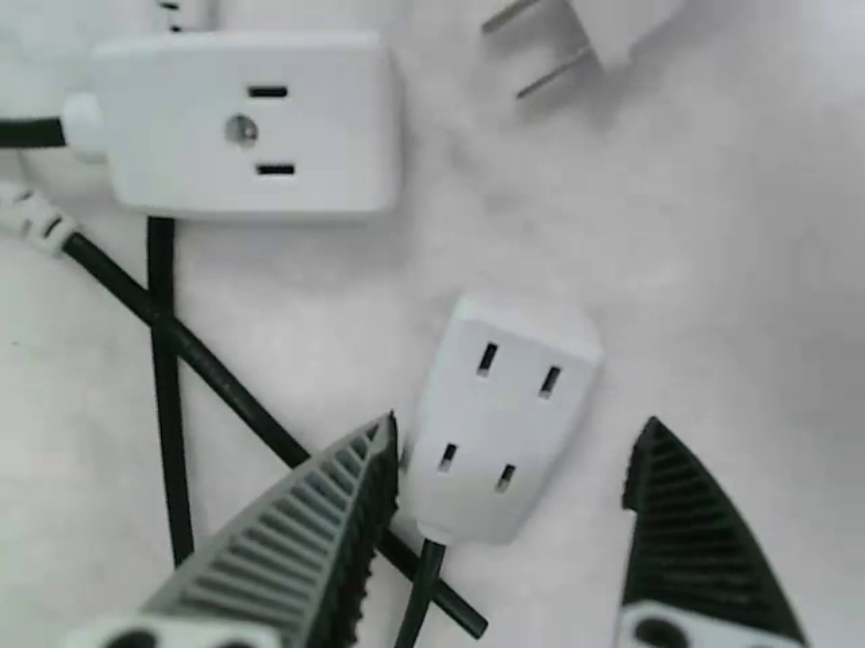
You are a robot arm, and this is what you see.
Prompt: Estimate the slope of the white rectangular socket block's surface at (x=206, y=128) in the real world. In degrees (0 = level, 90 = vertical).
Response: 2 degrees

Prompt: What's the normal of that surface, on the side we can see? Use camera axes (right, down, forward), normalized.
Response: (-0.01, 0.39, -0.92)

